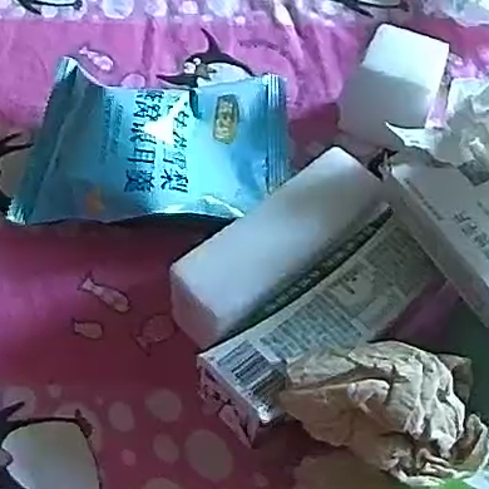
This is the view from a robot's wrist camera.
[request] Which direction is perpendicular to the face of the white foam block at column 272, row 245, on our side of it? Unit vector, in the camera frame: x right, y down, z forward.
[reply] (0.11, -0.35, -0.93)
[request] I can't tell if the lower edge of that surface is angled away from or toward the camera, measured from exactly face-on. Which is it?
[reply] toward the camera
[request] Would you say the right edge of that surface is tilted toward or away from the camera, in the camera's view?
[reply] away from the camera
